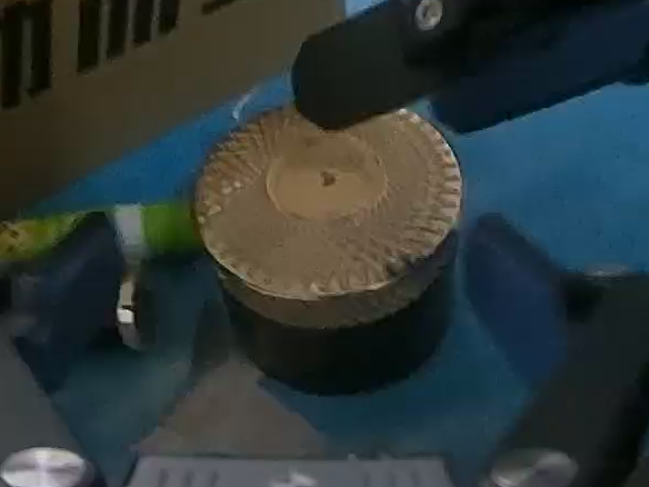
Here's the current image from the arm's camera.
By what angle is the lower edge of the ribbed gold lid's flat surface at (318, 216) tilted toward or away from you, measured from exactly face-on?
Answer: Toward by 30°
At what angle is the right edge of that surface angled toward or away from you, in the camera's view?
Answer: Toward by 9°
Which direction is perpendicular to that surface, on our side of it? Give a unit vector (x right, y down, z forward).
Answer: x=-0.12, y=-0.47, z=-0.88
